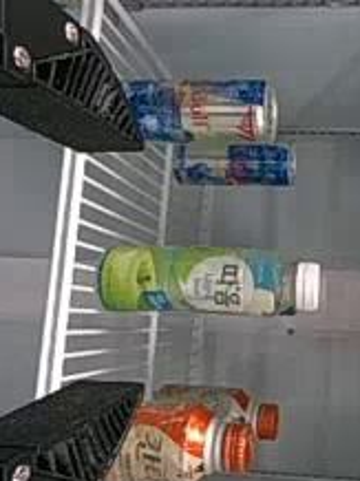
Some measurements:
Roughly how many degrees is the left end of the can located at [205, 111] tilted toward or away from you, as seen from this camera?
17 degrees away
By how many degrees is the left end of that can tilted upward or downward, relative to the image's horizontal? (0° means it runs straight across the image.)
2 degrees down
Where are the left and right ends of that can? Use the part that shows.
[130, 113] and [277, 109]
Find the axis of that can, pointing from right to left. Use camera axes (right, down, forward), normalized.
[-0.94, 0.01, 0.34]
